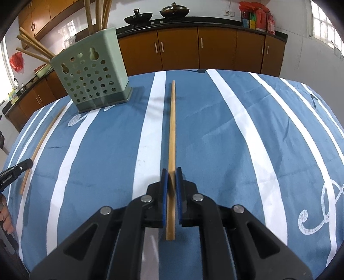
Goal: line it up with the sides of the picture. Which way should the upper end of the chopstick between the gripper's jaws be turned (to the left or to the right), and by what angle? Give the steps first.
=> Ends: upper 173,80; lower 171,240
Result: turn it 1° left
